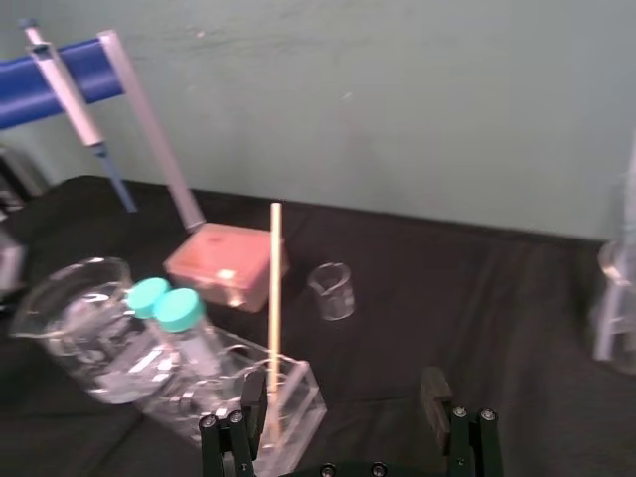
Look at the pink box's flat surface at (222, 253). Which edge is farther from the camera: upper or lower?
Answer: the upper edge
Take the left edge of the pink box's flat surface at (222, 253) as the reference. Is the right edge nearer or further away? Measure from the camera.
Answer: nearer
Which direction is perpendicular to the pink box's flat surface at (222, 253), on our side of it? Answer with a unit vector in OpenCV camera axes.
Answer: x=-0.19, y=-0.76, z=-0.62
